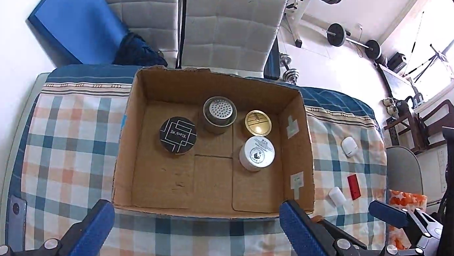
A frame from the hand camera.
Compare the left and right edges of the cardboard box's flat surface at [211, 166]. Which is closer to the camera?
left
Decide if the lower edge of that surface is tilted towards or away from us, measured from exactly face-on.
towards
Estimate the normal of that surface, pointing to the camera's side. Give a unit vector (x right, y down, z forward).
[0.24, -0.41, -0.88]
